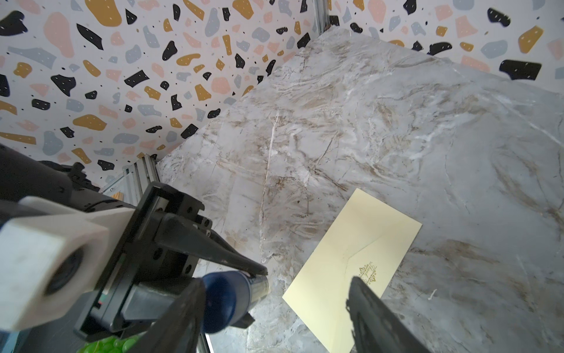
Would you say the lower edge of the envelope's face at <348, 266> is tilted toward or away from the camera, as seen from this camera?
Toward

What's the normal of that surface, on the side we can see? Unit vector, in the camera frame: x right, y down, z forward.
x=-0.28, y=-0.50, z=-0.82

